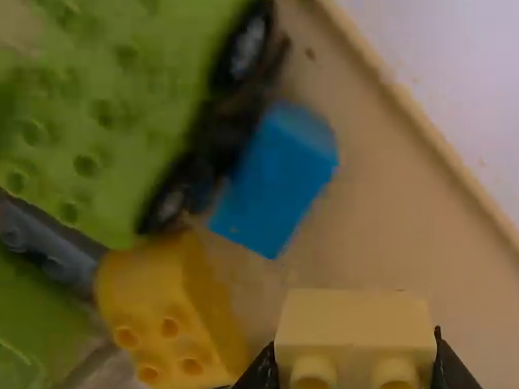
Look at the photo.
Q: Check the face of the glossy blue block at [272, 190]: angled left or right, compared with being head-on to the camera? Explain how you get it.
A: Normal (right, down, forward): x=-0.25, y=0.34, z=-0.91
Result: Left.
